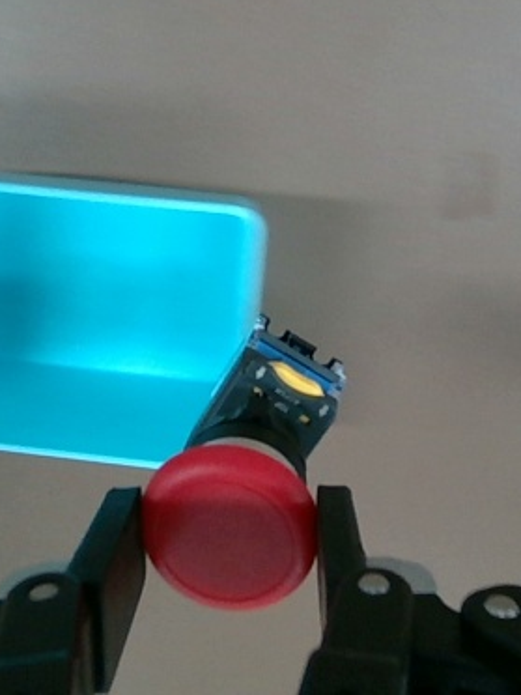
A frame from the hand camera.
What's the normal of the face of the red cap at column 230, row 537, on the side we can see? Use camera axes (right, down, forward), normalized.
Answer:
x=-0.12, y=0.37, z=-0.92
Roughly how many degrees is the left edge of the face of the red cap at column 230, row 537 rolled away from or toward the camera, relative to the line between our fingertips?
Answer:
Away by 6 degrees
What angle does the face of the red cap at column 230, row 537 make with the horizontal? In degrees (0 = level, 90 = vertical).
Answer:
3 degrees
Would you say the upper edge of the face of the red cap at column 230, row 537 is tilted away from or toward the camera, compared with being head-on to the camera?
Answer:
Toward
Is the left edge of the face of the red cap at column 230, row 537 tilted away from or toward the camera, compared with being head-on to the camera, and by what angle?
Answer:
Away by 11 degrees
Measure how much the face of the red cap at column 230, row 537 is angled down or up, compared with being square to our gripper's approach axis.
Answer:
Down by 9 degrees
